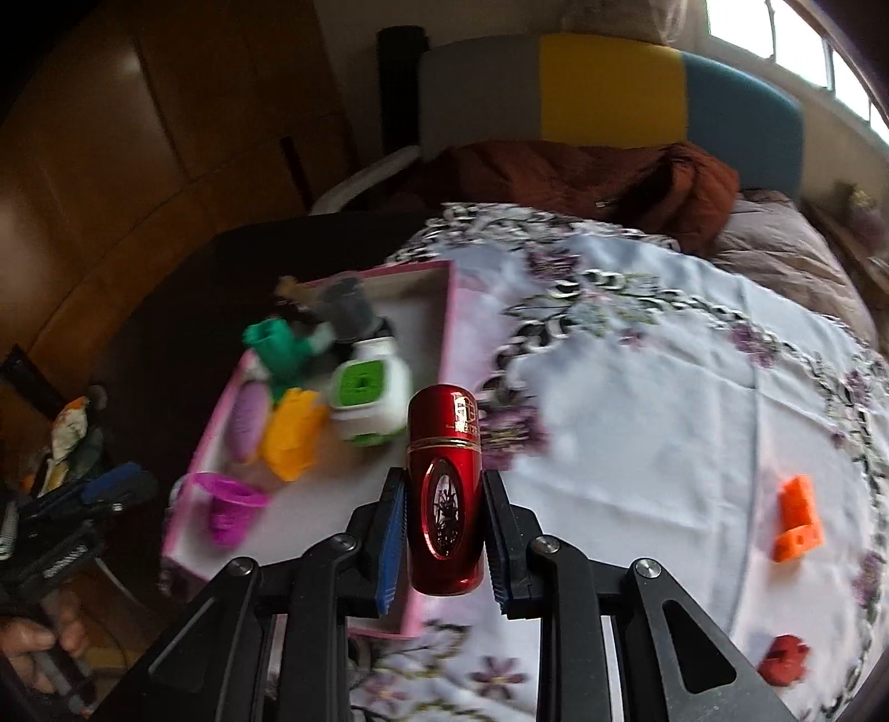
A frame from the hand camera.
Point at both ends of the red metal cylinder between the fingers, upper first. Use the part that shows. [444, 384] and [445, 595]
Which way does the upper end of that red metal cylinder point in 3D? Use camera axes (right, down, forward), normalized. x=0.00, y=-0.90, z=0.43
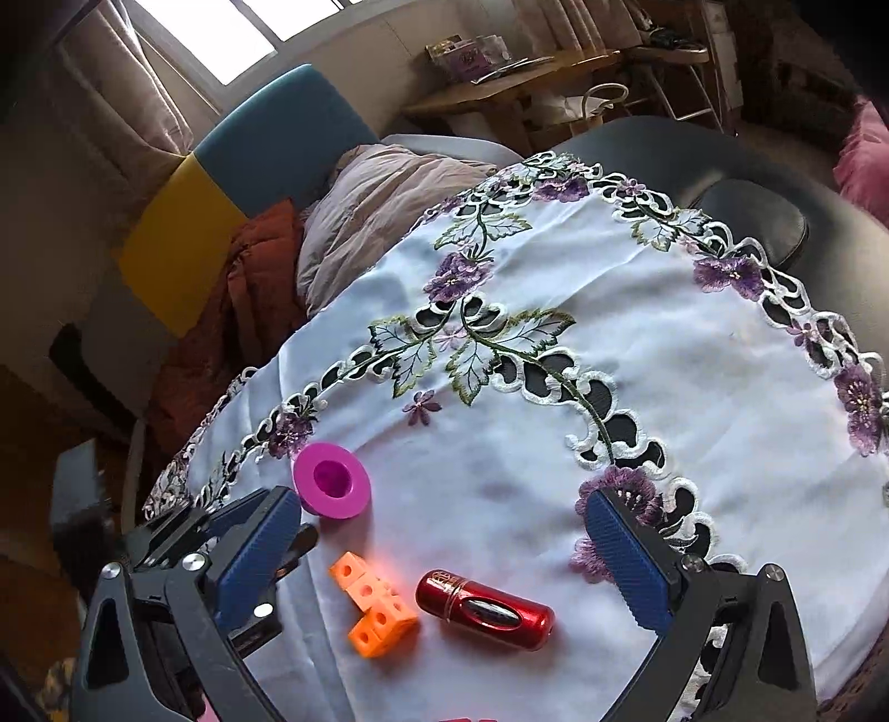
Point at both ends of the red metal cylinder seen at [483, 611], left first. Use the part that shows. [419, 583] and [550, 633]
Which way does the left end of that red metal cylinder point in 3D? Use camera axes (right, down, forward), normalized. x=-0.83, y=-0.05, z=0.56
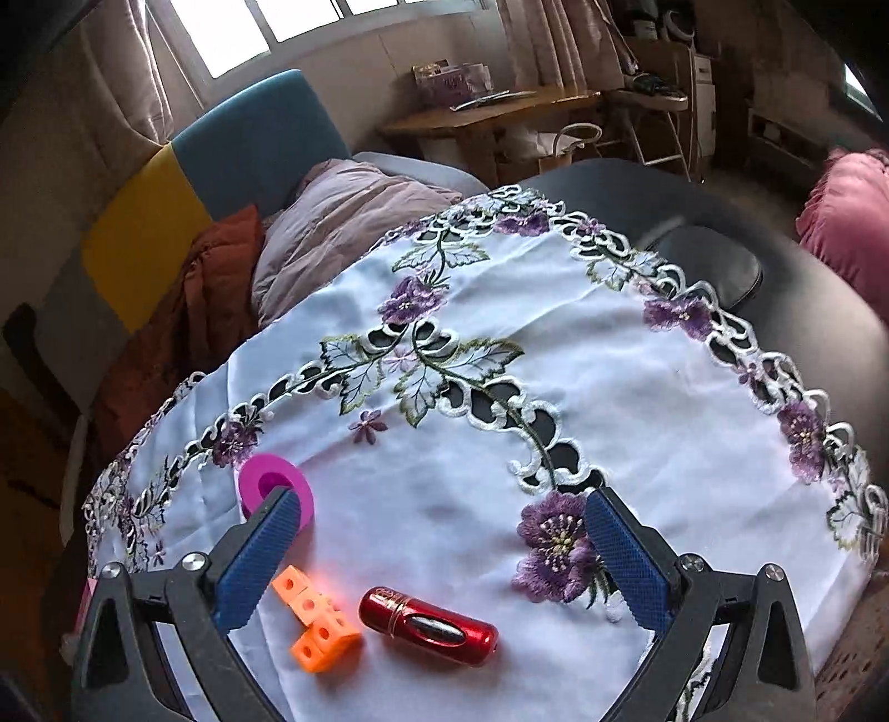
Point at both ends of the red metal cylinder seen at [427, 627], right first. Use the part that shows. [495, 649] and [361, 599]
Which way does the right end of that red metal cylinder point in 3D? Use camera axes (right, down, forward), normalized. x=0.91, y=0.08, z=-0.41
